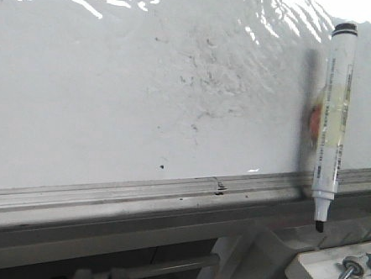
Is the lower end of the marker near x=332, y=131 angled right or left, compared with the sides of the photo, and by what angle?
Left by 7 deg
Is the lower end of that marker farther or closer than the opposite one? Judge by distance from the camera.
Closer
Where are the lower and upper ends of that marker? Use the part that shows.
x=319, y=232 and x=346, y=23
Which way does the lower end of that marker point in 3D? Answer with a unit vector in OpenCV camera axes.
(-0.15, 0.96, -0.23)
